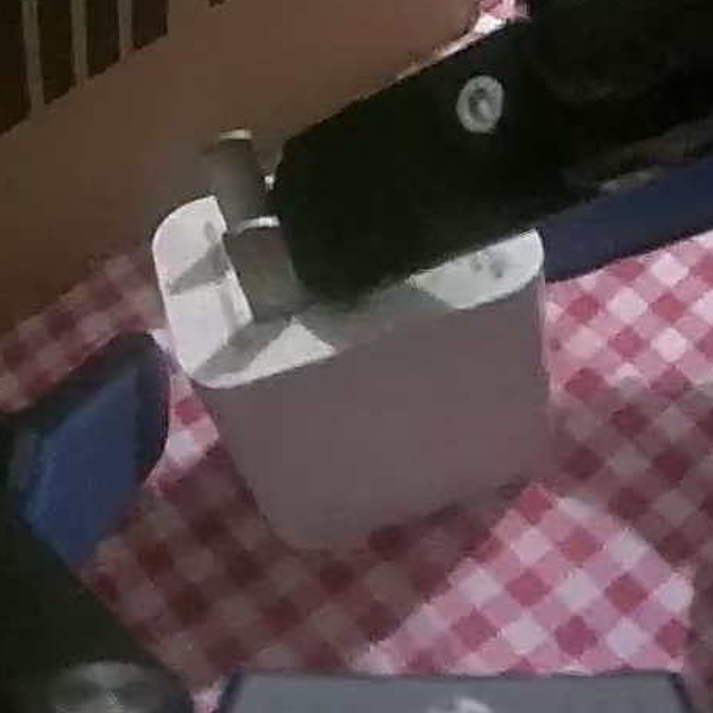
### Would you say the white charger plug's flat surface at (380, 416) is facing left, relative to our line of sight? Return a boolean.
False

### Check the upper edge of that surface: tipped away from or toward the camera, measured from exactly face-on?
Toward

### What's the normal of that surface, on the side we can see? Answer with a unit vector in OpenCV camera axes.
(0.24, 0.81, -0.53)

